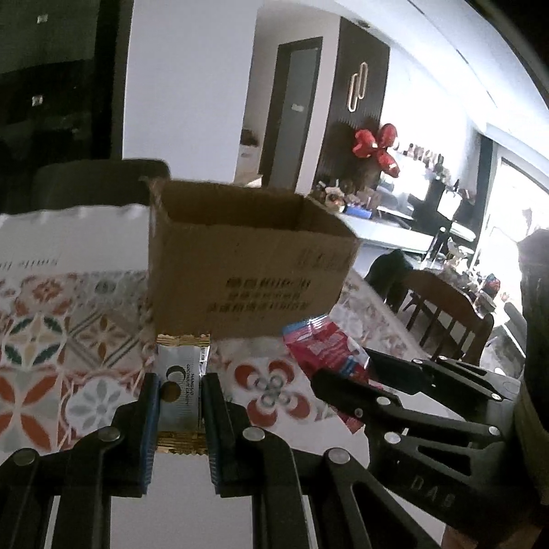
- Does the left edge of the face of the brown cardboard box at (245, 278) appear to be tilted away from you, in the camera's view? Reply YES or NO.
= NO
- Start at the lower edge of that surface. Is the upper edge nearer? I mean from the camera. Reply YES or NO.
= YES
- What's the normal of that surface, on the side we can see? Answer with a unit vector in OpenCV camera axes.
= [0.38, 0.59, -0.72]
